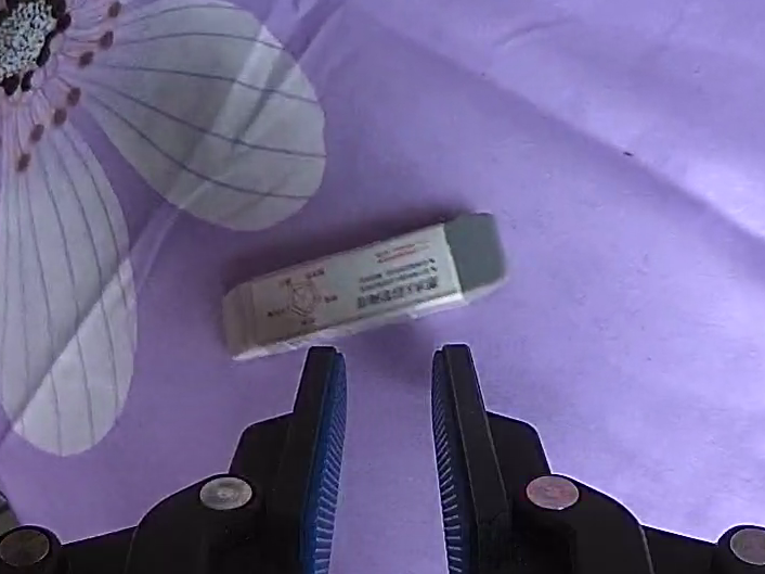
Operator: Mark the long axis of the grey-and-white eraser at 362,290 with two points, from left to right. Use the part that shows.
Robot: 220,327 and 504,249
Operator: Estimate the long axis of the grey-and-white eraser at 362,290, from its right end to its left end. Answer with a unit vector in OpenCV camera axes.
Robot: x=-0.94, y=0.26, z=0.21
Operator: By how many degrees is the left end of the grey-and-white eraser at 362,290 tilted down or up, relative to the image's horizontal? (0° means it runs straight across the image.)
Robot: 15° down
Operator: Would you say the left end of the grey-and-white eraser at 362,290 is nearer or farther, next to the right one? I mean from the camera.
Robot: farther
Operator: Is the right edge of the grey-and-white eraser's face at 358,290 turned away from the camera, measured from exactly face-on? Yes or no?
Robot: no
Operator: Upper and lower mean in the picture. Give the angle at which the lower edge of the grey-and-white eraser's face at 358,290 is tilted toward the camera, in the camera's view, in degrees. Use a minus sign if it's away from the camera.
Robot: 10
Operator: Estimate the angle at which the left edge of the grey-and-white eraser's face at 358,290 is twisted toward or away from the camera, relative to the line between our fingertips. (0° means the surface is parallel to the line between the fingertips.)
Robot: 14° away
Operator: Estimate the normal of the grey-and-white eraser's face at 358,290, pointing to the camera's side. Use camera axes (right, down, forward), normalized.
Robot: x=-0.26, y=-0.18, z=-0.95
